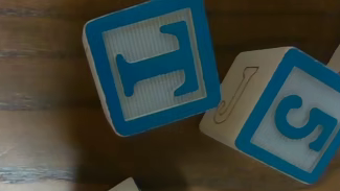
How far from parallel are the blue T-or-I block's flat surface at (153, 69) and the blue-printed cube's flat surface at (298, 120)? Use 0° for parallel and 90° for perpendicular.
1°.
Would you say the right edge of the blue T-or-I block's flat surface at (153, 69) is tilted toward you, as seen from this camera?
No.
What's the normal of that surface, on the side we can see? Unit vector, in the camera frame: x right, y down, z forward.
[0.25, 0.07, -0.97]
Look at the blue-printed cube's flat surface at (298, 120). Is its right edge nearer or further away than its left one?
Further away.
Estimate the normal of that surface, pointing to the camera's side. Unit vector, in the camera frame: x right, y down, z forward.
[0.24, 0.06, -0.97]
